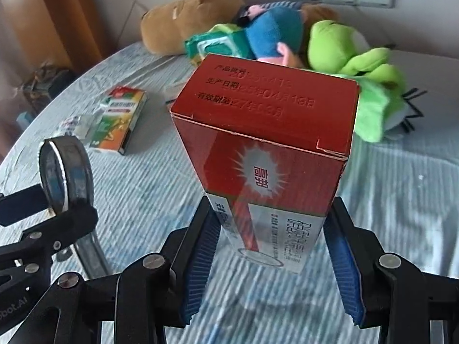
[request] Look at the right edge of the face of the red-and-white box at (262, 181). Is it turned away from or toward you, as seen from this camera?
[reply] Toward.
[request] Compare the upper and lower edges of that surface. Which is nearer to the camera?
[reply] Upper.
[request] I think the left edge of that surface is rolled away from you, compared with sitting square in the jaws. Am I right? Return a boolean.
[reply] True
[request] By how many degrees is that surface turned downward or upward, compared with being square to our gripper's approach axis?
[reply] Down by 35 degrees.
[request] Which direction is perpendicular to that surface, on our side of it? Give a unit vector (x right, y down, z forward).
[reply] x=-0.35, y=0.82, z=-0.46
